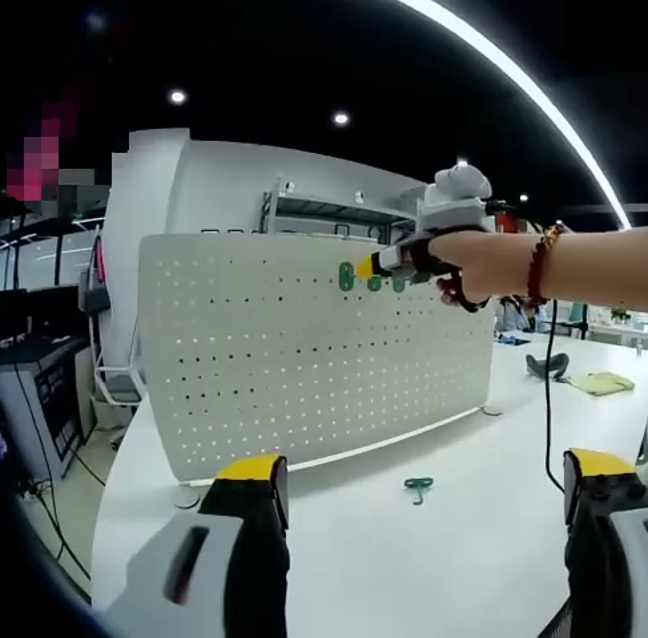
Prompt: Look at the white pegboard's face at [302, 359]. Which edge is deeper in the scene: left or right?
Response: right

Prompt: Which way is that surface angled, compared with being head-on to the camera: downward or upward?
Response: down

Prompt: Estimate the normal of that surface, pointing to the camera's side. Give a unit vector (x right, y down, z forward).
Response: [0.35, 0.11, -0.93]

